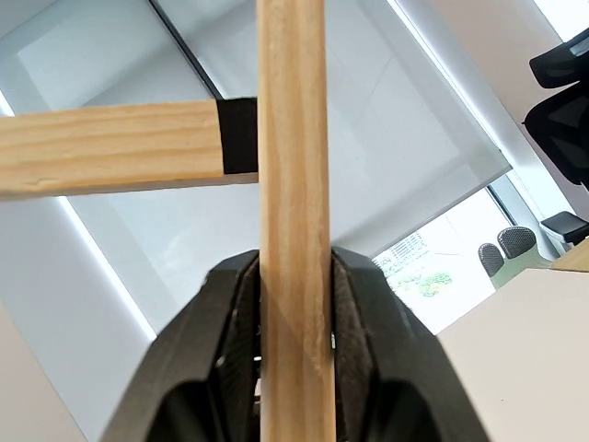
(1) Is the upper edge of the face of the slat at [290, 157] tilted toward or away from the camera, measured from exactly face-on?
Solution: Away.
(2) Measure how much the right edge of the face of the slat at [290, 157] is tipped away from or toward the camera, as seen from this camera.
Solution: 2° toward.
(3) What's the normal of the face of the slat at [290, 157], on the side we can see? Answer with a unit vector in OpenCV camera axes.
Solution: x=-0.02, y=-0.13, z=-0.99
